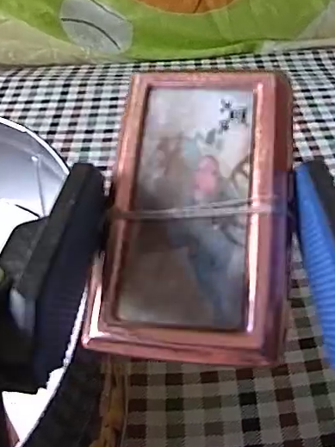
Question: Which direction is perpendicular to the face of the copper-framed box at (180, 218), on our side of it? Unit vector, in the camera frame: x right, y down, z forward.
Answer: (-0.15, -0.31, -0.94)

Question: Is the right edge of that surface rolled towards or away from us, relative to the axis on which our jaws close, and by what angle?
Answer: towards us by 7°

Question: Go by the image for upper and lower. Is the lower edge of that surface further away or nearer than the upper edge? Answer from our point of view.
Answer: nearer

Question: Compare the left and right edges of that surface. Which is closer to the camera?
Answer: the right edge

